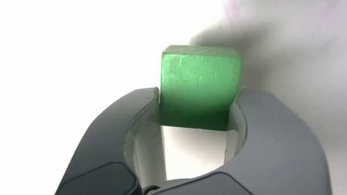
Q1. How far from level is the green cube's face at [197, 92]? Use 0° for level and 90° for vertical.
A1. 12 degrees

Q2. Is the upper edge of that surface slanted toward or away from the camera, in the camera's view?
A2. Toward the camera

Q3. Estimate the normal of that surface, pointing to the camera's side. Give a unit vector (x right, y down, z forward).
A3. [-0.14, 0.21, -0.97]

